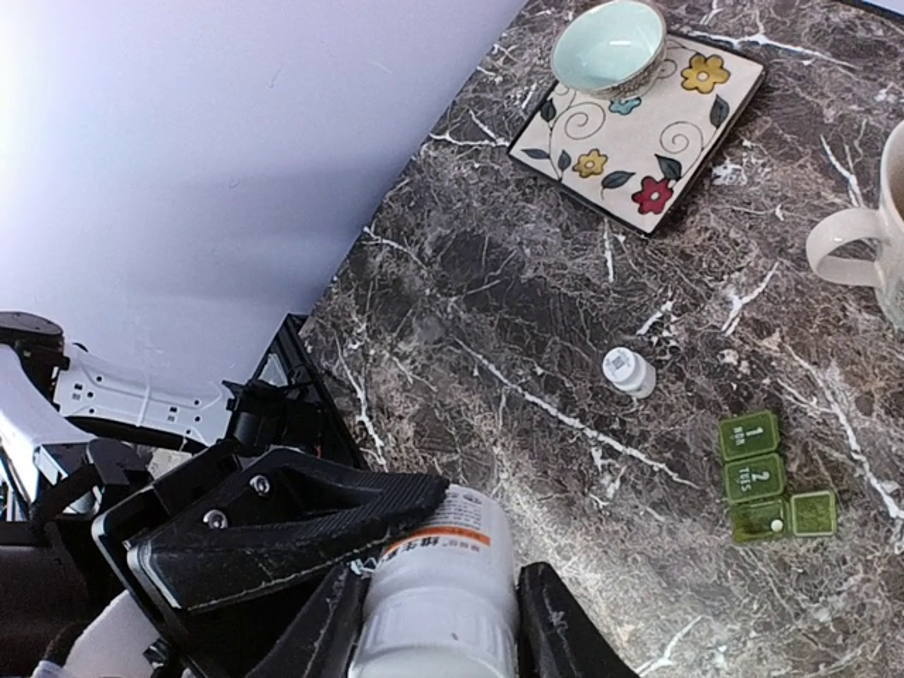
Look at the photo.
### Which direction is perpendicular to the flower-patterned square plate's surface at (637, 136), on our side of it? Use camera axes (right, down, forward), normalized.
[-0.64, -0.26, -0.72]

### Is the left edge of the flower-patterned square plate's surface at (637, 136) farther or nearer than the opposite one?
farther

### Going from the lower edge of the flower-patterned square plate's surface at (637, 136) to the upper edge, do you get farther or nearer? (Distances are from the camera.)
farther

